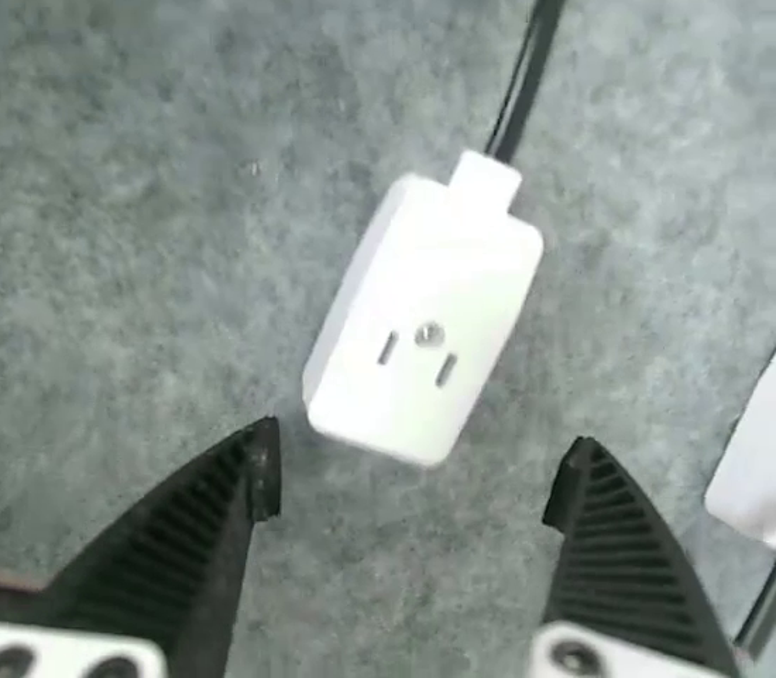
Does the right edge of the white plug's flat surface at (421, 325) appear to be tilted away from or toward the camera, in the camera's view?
away
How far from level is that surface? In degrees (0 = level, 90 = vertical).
2°
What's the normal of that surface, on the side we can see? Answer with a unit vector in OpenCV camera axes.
[0.22, 0.23, -0.95]
